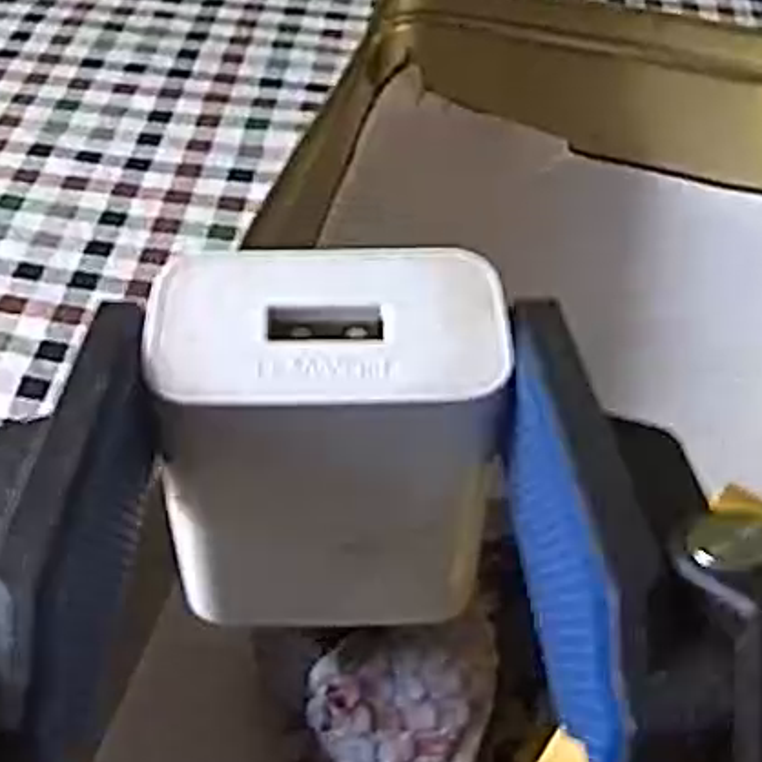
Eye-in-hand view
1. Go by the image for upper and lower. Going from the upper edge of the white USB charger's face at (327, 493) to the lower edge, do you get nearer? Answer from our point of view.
no
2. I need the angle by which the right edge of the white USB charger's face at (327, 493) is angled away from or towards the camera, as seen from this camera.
away from the camera by 1°
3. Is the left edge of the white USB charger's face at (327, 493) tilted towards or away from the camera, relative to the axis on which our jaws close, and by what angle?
0°
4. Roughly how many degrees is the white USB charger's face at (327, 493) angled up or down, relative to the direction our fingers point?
down by 18°
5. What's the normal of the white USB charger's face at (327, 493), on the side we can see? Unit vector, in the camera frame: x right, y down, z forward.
[0.04, 0.77, -0.64]
